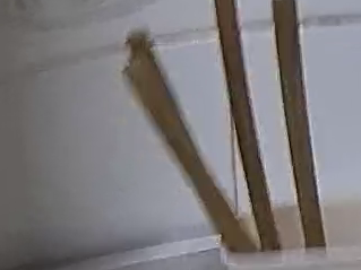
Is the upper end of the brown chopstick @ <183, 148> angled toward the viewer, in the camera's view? yes
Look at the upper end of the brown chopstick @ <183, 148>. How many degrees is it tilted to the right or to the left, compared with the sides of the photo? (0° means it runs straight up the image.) 29 deg to the left
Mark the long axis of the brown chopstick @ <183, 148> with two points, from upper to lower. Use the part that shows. <125, 38> and <246, 257>
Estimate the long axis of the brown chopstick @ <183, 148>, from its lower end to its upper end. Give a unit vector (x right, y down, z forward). (-0.46, -0.77, -0.44)
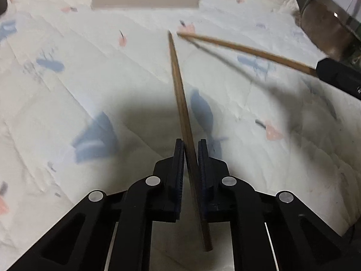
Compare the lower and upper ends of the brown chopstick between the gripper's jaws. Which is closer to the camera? the lower end
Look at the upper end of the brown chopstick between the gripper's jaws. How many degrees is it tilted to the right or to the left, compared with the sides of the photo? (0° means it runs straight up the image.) 10 deg to the left
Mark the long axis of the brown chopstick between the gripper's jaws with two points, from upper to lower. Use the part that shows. <170, 31> and <207, 251>
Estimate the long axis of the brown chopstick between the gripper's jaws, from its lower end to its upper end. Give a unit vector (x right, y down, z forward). (-0.13, -0.88, 0.45)
